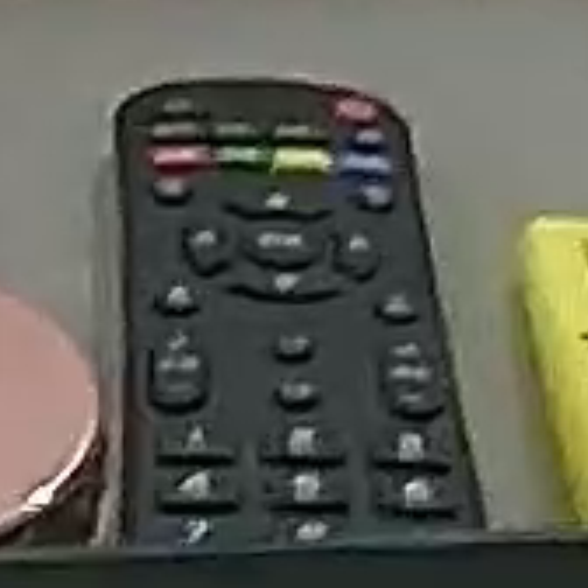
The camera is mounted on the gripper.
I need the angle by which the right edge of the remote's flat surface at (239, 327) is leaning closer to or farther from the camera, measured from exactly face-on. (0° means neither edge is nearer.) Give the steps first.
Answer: Normal (right, down, forward): x=0.06, y=-0.83, z=-0.55
Result: 5° farther from the camera.
